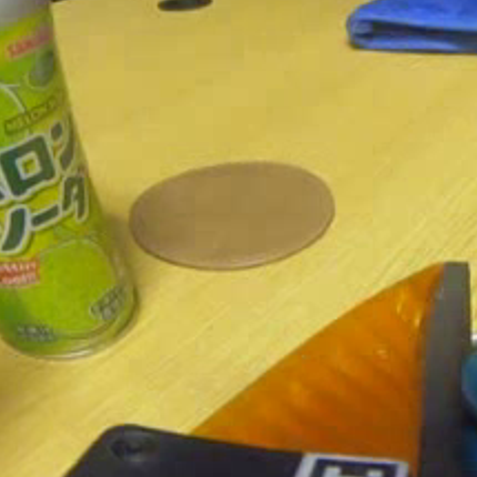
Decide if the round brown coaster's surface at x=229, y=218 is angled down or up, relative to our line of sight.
up

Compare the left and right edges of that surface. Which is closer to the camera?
the right edge

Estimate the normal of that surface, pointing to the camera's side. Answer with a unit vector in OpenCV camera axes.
x=-0.10, y=-0.81, z=-0.57

